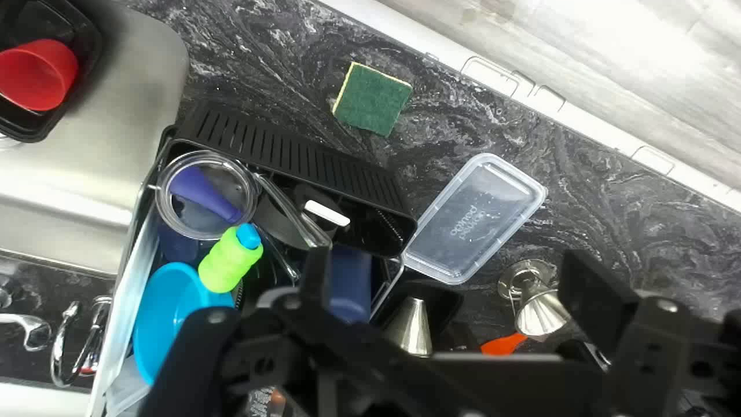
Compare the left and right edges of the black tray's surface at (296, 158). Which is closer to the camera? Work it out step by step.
Normal (right, down, forward): [0.43, -0.80, -0.41]
Result: left
